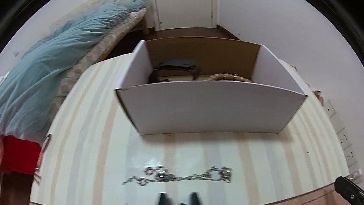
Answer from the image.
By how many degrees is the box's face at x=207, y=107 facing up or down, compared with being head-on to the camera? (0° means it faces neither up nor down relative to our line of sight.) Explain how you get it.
Normal (right, down, forward): x=0.03, y=0.70, z=-0.72
Result: down by 47°
